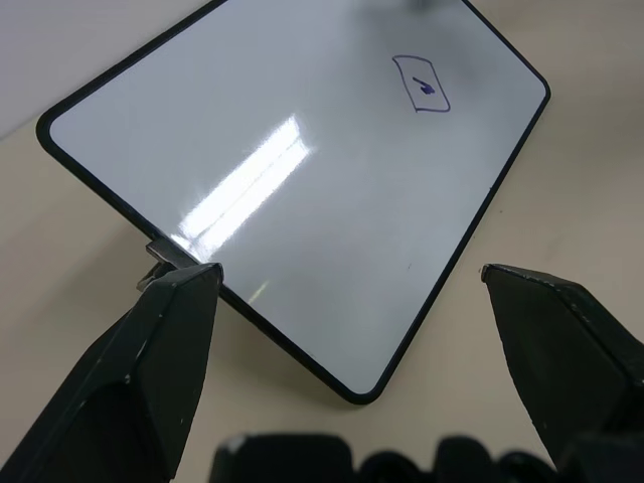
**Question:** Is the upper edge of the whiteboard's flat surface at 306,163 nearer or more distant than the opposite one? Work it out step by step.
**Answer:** Normal (right, down, forward): [0.37, -0.24, -0.90]
Result: More distant.

